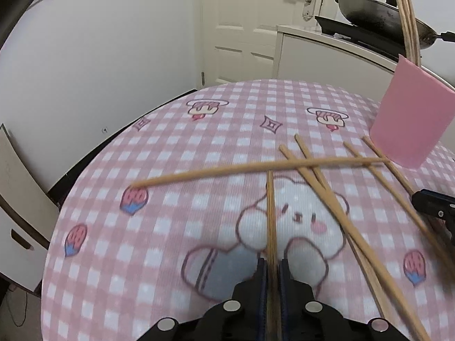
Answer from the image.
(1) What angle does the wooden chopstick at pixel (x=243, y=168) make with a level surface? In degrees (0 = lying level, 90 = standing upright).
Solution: 1 degree
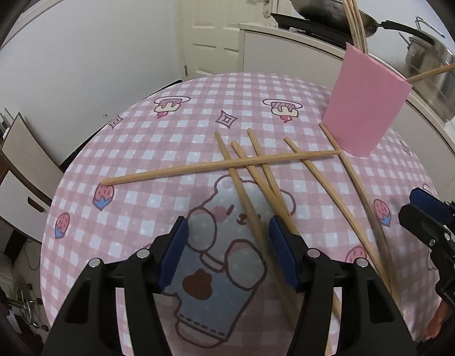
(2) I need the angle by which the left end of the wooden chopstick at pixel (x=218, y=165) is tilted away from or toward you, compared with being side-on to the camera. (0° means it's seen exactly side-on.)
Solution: toward me by 2 degrees
